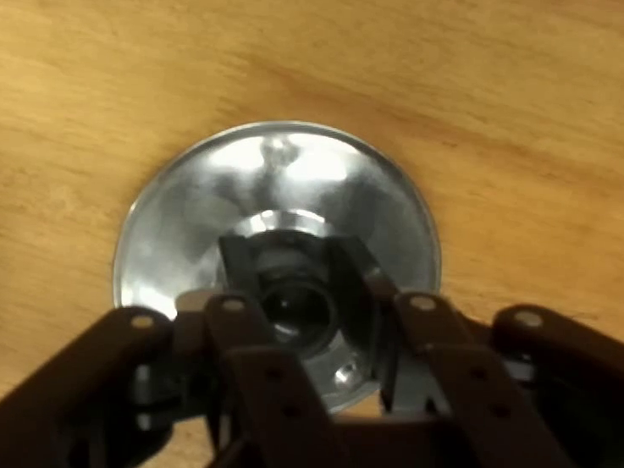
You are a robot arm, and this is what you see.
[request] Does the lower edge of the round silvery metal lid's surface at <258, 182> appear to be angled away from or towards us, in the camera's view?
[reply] Away
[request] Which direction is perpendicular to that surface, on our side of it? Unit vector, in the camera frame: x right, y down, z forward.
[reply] x=0.15, y=0.28, z=-0.95
